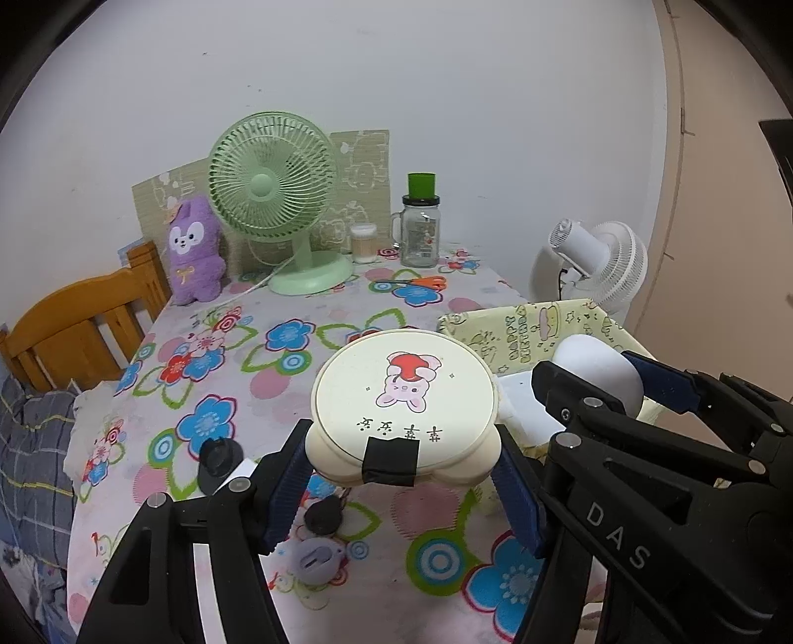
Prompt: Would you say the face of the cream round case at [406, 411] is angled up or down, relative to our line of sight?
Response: up

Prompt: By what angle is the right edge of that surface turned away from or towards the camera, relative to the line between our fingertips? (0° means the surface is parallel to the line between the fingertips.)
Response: towards by 2°

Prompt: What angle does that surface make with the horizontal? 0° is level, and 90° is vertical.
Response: 4°

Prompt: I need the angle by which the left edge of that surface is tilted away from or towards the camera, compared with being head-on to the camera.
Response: 0°

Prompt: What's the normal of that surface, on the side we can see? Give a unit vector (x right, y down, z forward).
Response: (-0.02, -0.79, -0.62)

